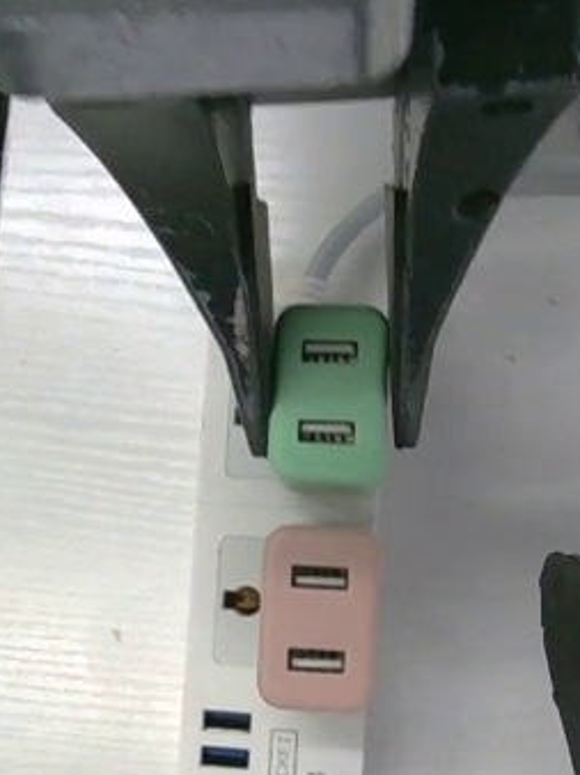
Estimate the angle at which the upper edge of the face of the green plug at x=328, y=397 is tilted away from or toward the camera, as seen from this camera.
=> Away by 8 degrees
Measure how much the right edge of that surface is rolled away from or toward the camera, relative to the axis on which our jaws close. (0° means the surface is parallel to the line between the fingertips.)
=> Toward by 7 degrees
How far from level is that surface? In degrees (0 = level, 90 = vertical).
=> 2 degrees
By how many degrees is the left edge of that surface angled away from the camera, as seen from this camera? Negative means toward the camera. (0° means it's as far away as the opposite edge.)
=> 4
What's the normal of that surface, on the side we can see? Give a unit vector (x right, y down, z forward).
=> [-0.10, -0.15, -0.98]
